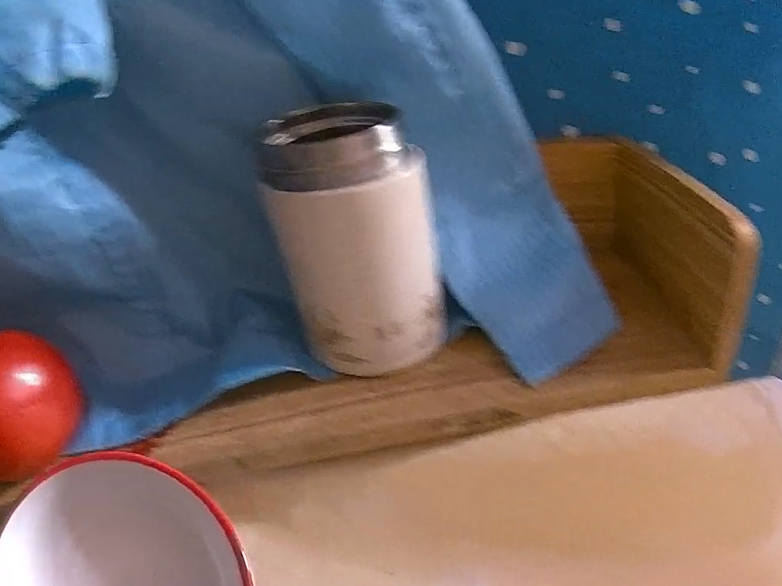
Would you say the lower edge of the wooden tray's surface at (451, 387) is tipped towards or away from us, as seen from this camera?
towards
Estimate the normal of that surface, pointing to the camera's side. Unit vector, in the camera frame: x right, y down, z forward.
x=-0.11, y=-0.80, z=-0.59
